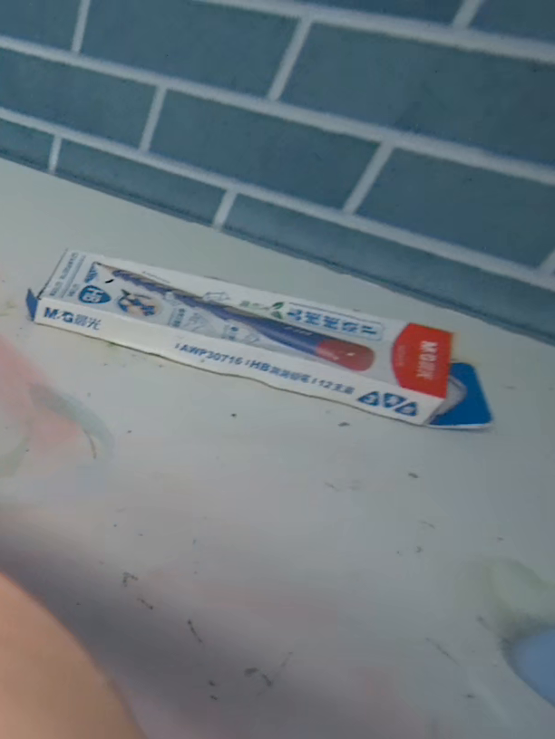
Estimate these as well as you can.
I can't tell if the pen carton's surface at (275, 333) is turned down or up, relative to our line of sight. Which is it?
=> Up.
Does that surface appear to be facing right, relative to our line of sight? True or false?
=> True.
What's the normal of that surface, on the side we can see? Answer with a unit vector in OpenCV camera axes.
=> x=0.36, y=-0.76, z=-0.54
